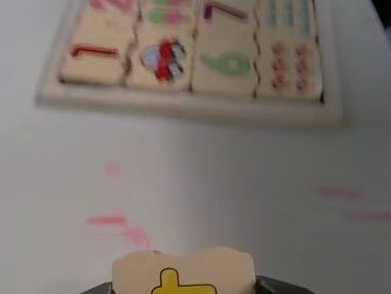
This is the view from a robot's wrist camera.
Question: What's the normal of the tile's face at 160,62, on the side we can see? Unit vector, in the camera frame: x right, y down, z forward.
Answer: (0.11, -0.64, -0.76)

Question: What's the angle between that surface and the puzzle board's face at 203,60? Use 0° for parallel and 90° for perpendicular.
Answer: 1 deg

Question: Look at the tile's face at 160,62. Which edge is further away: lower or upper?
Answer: the upper edge

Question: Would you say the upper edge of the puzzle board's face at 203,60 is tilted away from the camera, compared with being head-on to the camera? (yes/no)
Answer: yes

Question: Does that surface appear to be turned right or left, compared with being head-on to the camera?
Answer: right

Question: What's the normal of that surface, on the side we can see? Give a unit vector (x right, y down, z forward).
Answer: (0.12, -0.63, -0.77)

